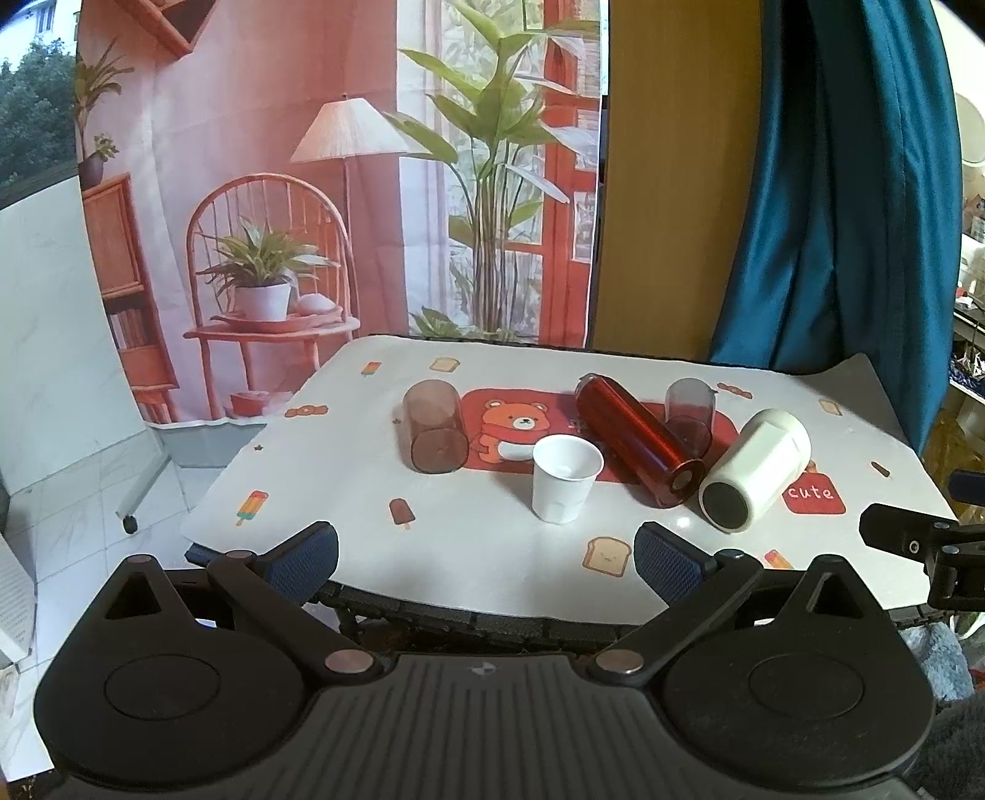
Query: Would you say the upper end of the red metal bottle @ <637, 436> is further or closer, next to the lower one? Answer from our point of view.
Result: further
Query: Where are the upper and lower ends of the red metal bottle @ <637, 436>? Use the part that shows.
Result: <581, 379> and <691, 494>
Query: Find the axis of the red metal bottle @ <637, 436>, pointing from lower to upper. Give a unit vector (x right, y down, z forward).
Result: (-0.33, -0.51, 0.80)
